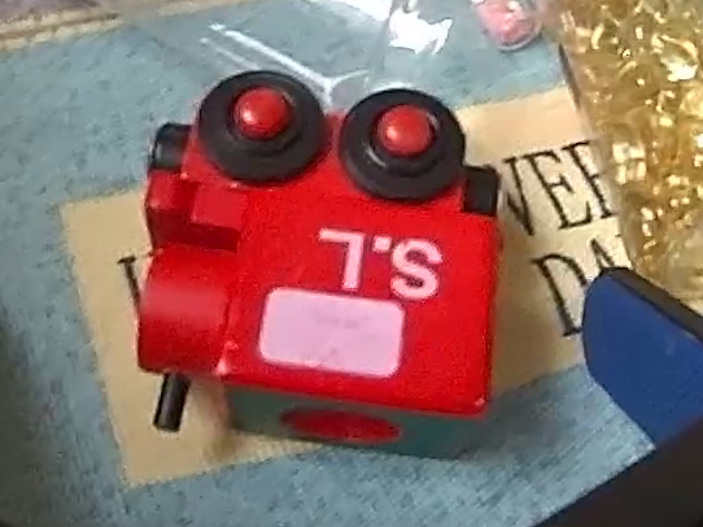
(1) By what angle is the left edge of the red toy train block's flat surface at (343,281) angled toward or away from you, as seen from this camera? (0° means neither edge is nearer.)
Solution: 4 deg toward me
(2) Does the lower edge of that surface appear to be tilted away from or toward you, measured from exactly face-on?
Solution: Toward me
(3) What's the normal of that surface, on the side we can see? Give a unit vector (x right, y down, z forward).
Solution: x=0.07, y=-0.38, z=-0.92
